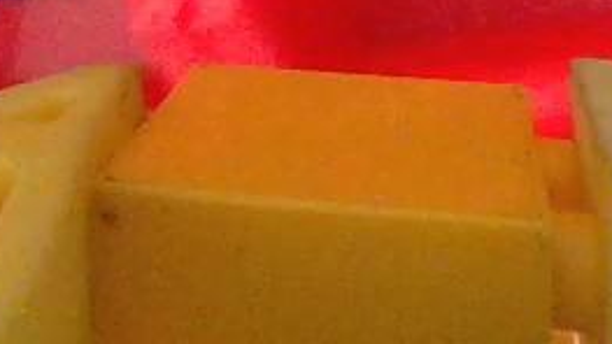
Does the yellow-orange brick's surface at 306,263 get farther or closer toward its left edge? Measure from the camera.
Farther.
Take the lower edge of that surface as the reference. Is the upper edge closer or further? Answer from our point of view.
Closer.
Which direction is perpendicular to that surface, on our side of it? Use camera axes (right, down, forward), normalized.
(-0.13, 0.52, -0.85)
